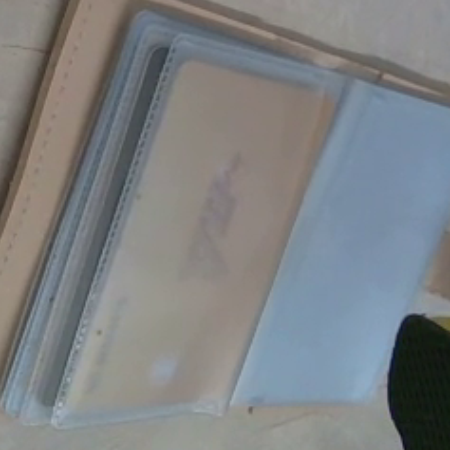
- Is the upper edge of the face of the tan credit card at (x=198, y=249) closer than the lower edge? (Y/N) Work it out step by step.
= Normal (right, down, forward): [0.66, 0.42, -0.62]
Result: Y
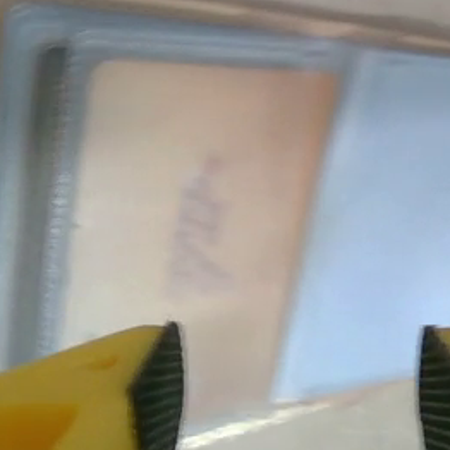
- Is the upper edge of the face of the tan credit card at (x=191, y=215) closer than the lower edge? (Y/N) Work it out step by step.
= Normal (right, down, forward): [0.46, 0.45, -0.77]
Result: Y
